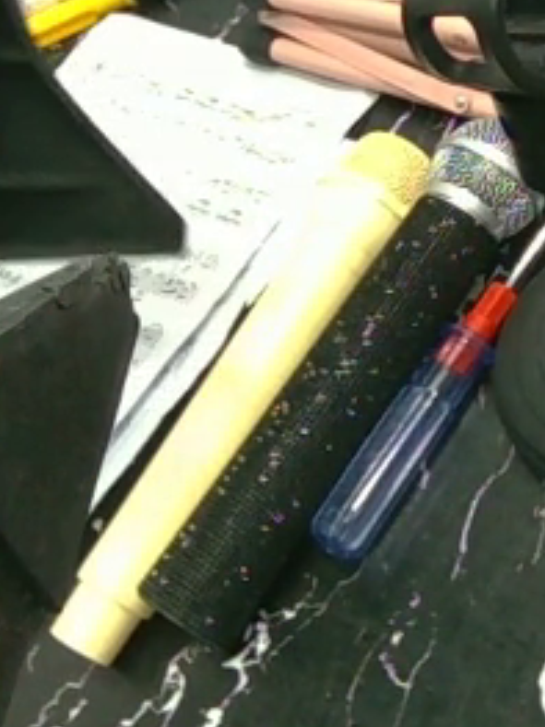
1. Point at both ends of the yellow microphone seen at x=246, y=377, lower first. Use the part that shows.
x=67, y=647 and x=405, y=139
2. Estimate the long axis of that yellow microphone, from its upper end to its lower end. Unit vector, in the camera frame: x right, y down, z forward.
(-0.53, 0.82, -0.19)
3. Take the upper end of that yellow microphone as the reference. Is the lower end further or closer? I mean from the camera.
Closer
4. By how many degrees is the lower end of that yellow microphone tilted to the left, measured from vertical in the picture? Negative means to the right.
34
